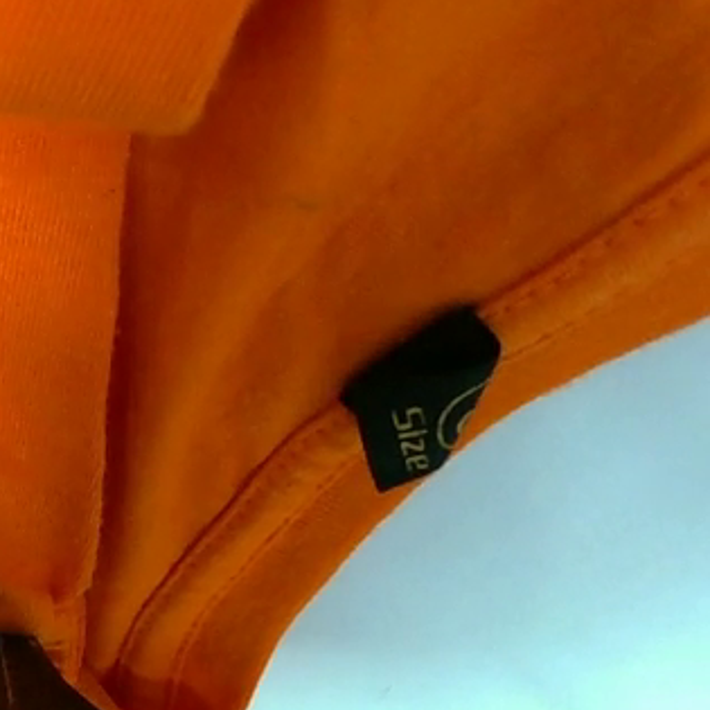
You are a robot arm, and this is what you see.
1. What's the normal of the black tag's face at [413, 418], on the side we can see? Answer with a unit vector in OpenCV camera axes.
(0.26, 0.42, -0.87)
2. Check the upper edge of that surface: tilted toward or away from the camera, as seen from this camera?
Toward.
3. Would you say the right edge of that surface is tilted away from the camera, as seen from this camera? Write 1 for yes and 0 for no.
1
